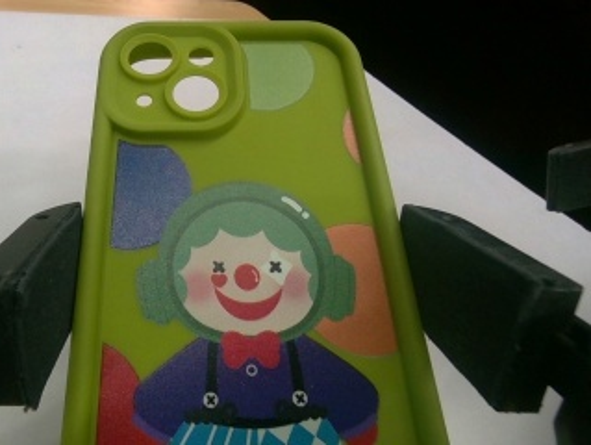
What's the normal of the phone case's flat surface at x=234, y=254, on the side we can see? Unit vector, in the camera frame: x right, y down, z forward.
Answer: x=0.22, y=-0.39, z=-0.89
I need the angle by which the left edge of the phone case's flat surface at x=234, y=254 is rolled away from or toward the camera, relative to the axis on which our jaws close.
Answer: 0 deg
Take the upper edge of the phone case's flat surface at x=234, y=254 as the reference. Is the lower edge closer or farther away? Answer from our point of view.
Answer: closer
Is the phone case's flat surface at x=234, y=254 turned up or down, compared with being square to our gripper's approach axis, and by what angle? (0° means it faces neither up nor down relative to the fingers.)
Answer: up by 40 deg
